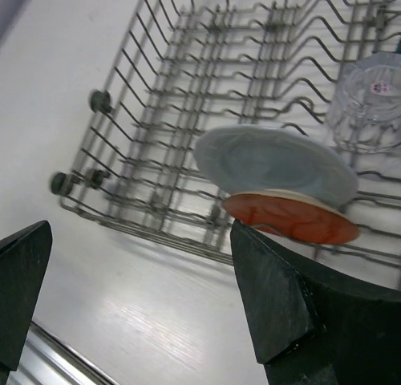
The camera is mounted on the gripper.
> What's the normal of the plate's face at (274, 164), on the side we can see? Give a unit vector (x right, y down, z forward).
(-0.36, 0.85, -0.38)
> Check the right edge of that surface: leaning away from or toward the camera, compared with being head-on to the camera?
toward the camera
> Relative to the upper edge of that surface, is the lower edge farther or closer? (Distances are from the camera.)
farther
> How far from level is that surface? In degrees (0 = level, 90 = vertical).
81 deg
